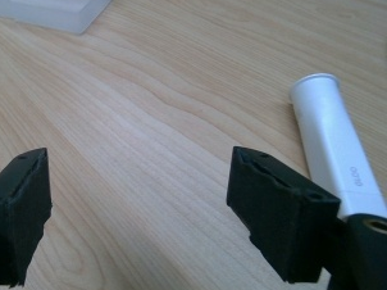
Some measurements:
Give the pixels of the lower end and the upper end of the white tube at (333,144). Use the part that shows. (363,218) and (307,76)
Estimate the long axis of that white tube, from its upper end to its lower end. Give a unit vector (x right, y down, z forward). x=0.04, y=0.83, z=-0.56
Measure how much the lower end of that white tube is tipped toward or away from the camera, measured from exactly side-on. toward the camera by 31 degrees
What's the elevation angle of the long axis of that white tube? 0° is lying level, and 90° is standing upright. 2 degrees
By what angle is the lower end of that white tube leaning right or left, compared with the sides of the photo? right by 21 degrees
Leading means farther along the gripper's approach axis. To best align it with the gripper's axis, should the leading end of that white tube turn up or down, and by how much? turn it down by 39 degrees
